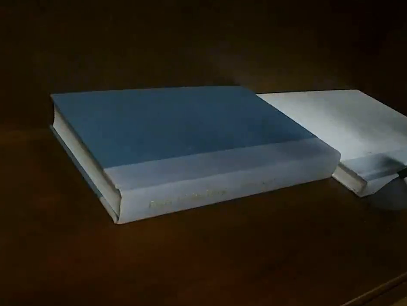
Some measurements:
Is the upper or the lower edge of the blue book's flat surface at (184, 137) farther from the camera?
the upper edge

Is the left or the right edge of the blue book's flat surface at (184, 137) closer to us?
the left edge

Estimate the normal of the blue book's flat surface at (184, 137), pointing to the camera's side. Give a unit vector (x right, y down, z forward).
(0.25, -0.84, -0.48)

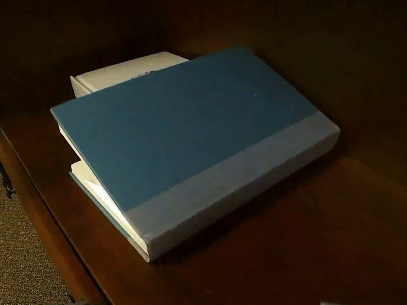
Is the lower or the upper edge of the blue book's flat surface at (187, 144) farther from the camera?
the upper edge

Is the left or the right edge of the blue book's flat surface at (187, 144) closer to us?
the left edge

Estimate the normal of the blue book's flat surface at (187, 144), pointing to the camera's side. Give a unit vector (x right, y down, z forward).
(0.15, -0.66, -0.74)

